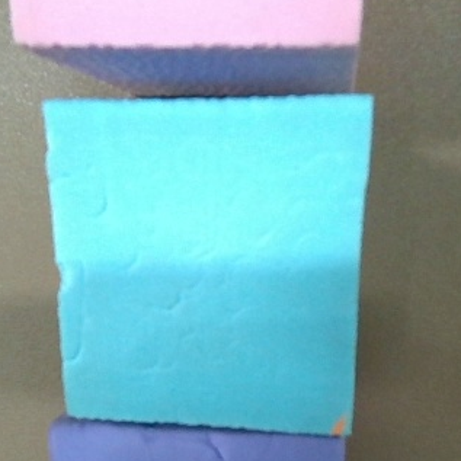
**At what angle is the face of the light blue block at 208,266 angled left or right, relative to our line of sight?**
12° left

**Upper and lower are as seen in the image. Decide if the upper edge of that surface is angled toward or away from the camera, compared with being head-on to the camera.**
toward

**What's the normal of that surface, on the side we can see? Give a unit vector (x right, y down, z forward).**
[-0.17, 0.09, -0.98]

